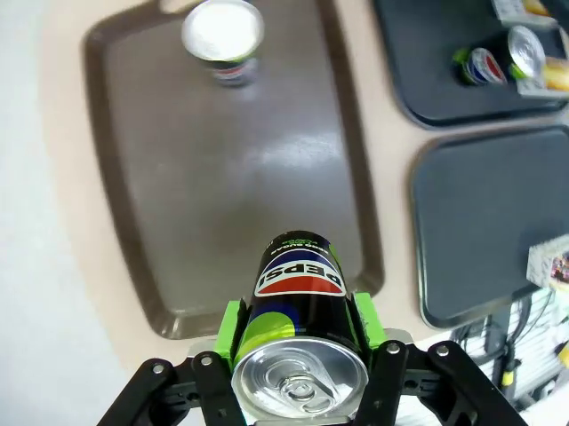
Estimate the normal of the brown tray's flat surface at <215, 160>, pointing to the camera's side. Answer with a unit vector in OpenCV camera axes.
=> (0.05, 0.22, -0.98)
